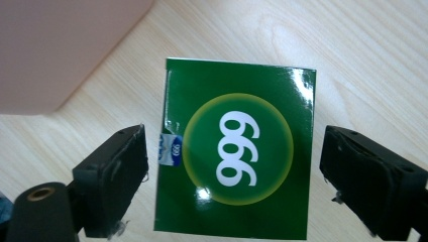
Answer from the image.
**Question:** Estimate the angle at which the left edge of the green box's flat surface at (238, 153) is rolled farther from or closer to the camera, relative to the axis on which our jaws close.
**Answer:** 1 degree farther from the camera.

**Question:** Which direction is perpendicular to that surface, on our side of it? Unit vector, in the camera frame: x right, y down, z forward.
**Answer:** (0.00, -0.04, -1.00)

